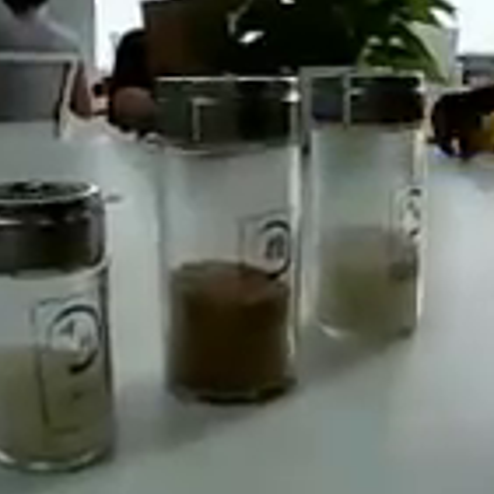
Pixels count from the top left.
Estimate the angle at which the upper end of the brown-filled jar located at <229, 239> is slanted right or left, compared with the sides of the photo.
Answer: 2 degrees right
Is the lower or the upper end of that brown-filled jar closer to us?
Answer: the upper end
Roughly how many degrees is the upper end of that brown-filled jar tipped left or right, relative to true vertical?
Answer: 1 degree right
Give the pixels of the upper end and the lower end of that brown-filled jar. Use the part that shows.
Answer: <233, 77> and <223, 401>
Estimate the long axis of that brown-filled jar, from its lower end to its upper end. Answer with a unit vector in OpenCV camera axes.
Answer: (0.03, -0.97, -0.24)
